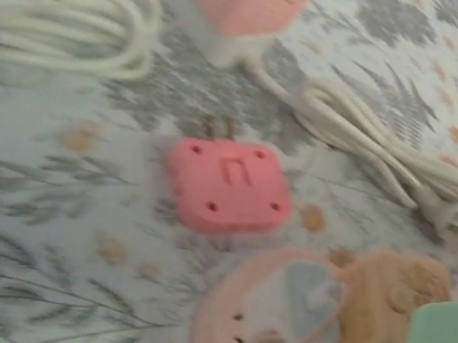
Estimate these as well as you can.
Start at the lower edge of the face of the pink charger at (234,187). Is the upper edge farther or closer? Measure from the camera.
Farther.
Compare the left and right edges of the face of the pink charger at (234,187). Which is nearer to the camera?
The left edge.
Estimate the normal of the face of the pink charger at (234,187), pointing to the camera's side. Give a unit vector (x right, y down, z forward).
[0.44, -0.48, -0.76]
